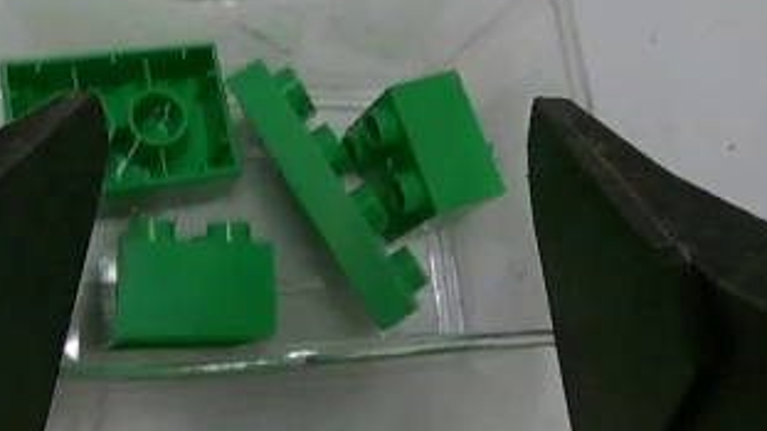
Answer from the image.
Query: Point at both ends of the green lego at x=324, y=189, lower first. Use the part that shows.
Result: x=400, y=319 and x=251, y=63
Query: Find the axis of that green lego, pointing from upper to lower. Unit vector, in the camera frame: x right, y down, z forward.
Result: x=0.52, y=0.85, z=-0.09
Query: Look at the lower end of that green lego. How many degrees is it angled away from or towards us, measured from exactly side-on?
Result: 8 deg towards
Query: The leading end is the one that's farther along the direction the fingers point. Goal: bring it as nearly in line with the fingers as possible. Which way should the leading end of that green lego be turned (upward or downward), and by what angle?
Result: turn it 20 deg down
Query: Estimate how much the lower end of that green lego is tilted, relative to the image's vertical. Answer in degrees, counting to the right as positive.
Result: 30
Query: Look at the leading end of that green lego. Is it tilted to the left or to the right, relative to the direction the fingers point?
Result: left
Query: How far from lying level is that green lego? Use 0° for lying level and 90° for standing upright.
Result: 3 deg
